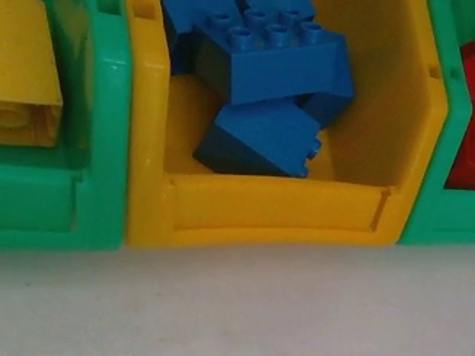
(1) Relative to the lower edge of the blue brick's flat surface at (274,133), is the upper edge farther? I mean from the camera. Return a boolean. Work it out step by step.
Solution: Normal (right, down, forward): x=0.35, y=-0.37, z=-0.86
Result: true
